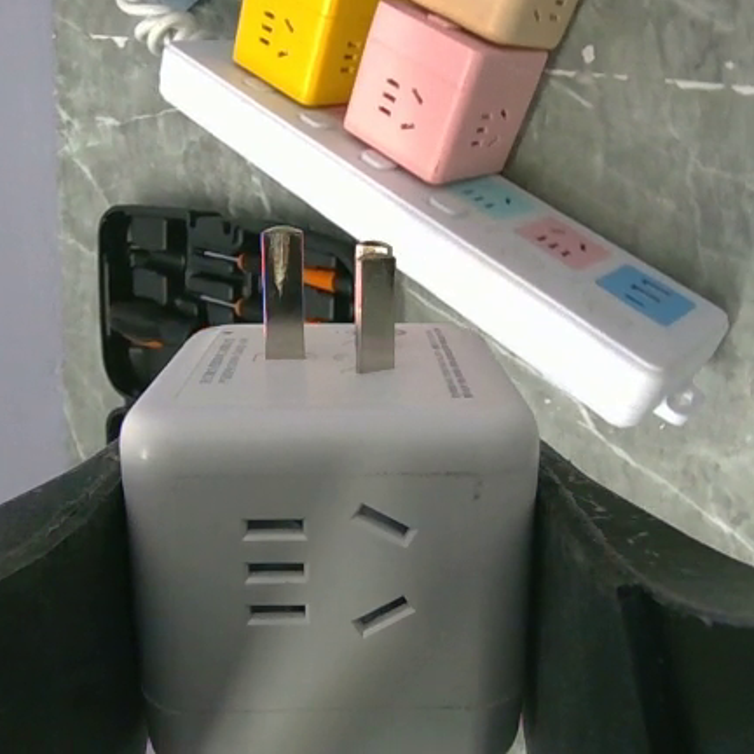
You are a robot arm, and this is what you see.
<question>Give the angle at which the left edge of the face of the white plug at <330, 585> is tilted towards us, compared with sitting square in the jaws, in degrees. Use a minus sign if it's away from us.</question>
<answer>2</answer>
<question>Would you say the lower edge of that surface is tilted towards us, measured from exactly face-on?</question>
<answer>Nope</answer>
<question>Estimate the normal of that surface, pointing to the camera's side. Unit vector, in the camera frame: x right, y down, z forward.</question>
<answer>x=0.02, y=0.31, z=-0.95</answer>
